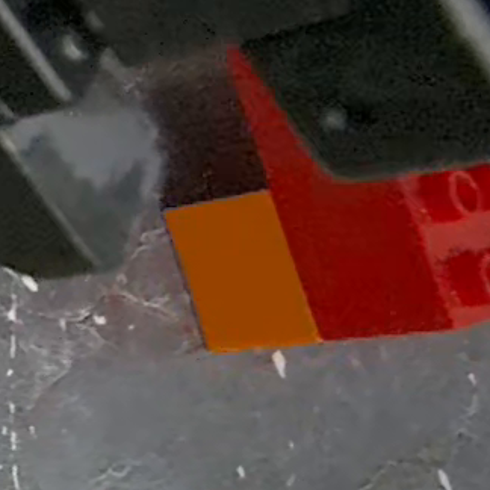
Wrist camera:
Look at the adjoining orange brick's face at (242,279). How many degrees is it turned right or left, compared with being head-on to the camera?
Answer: 22 deg left
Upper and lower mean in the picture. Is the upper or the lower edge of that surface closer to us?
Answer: The upper edge
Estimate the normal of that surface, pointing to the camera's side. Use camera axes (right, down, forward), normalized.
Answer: (-0.36, 0.19, -0.91)
